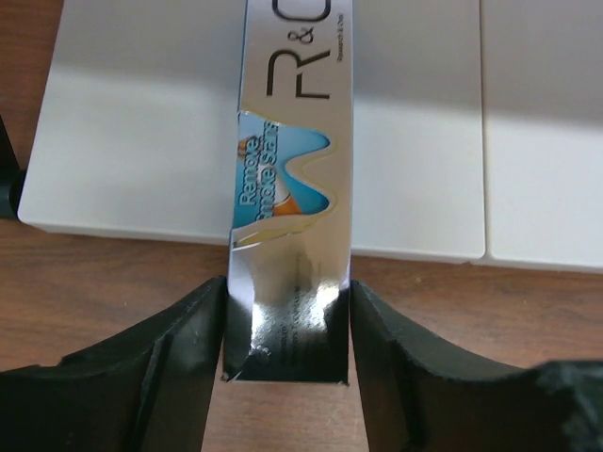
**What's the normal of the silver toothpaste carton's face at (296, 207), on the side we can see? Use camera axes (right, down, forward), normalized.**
(0.02, -0.18, -0.98)

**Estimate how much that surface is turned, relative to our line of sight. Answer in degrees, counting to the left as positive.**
0

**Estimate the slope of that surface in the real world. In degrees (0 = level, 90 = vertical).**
3°.

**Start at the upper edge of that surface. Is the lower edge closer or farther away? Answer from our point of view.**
Closer.

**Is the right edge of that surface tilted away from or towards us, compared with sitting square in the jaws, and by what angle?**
1° away from us.

